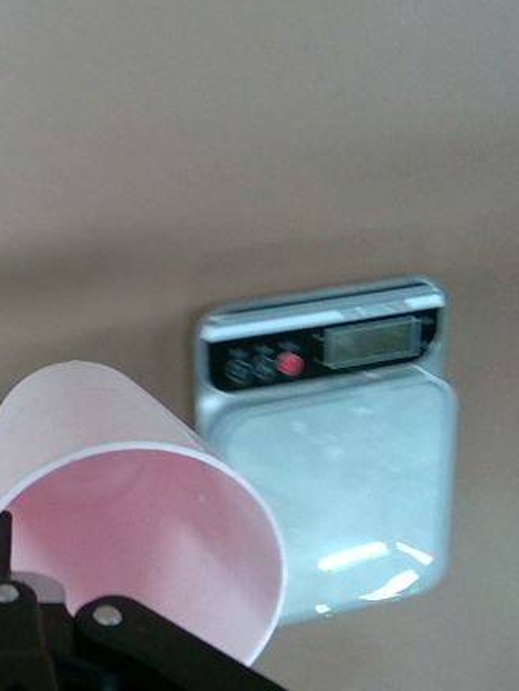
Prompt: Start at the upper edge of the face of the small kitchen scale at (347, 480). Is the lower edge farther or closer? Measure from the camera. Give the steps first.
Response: Normal (right, down, forward): x=0.46, y=0.33, z=-0.83
Result: farther

